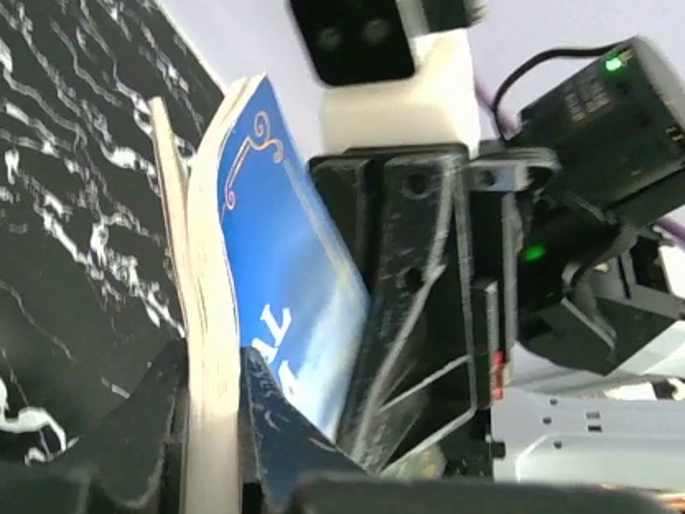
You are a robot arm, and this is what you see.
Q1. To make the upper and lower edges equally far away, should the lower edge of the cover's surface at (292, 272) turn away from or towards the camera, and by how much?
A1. Turn it towards the camera by 2 degrees

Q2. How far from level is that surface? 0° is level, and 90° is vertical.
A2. 20 degrees

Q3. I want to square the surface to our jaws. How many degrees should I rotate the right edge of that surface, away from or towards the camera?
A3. Turn it towards the camera by 52 degrees

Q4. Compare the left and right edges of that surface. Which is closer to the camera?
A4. Left

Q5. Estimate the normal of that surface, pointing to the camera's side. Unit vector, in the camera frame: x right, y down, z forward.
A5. x=0.89, y=0.01, z=-0.45

